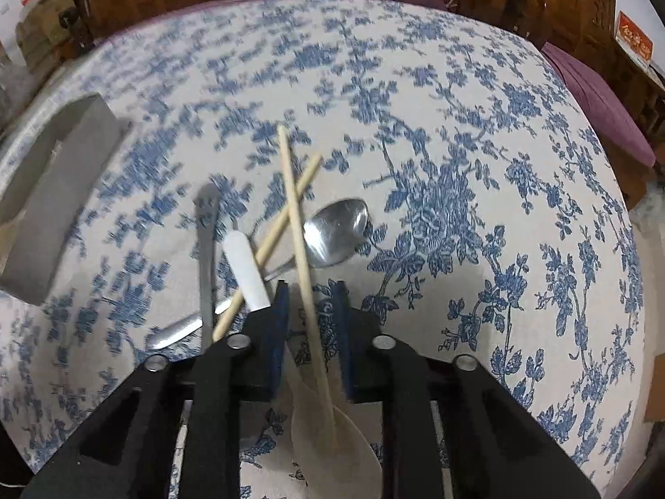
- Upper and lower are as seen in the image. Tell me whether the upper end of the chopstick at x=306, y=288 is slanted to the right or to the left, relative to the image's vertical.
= to the left
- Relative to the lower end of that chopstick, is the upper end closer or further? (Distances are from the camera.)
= further
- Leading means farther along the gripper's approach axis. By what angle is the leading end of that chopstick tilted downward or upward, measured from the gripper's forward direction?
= 46 degrees upward
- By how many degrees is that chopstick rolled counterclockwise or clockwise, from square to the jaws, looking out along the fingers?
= 13 degrees counterclockwise
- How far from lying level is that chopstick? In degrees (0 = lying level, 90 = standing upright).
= 0 degrees
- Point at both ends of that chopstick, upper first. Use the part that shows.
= x=281, y=125 and x=334, y=448
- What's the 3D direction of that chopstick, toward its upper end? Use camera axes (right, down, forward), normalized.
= x=-0.19, y=-0.90, z=0.38
